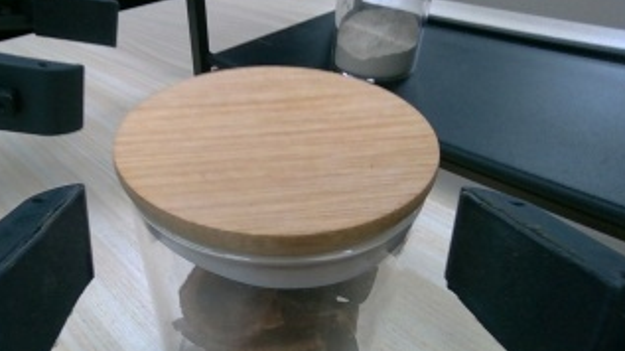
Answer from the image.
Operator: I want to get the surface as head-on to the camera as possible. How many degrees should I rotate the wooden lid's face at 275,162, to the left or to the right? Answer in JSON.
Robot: {"turn": "left", "degrees": 3}
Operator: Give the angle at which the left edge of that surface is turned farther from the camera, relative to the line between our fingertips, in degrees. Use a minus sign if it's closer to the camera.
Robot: 3
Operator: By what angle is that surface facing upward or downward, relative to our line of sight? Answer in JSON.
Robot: {"direction": "up", "degrees": 55}
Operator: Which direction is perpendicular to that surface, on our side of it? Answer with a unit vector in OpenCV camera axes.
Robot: [0.08, -0.80, -0.59]
